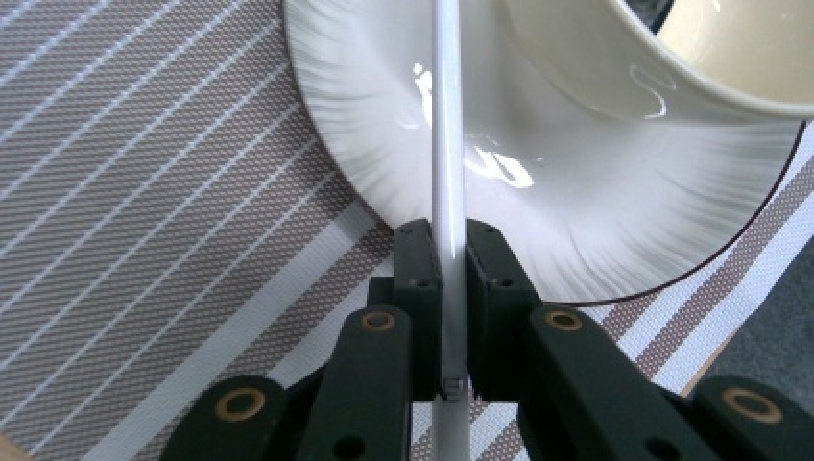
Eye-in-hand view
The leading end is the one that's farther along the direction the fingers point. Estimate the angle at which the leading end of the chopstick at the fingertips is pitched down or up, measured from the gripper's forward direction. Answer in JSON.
{"direction": "up", "degrees": 63}
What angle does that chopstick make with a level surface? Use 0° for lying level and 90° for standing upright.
9 degrees
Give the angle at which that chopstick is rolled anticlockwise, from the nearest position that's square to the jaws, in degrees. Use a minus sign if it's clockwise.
1
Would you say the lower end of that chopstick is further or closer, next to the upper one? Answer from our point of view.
closer
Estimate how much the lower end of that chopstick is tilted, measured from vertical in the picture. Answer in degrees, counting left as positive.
-2
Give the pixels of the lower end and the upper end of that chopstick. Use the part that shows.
column 458, row 460 and column 444, row 0
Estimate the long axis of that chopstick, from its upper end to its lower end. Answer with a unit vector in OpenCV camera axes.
(0.01, 0.99, -0.15)
